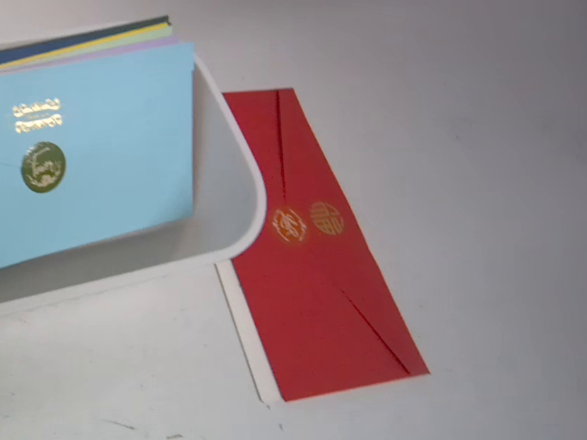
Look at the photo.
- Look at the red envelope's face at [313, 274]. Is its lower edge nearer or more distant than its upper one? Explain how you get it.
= Normal (right, down, forward): [0.60, -0.41, -0.69]
Result: nearer
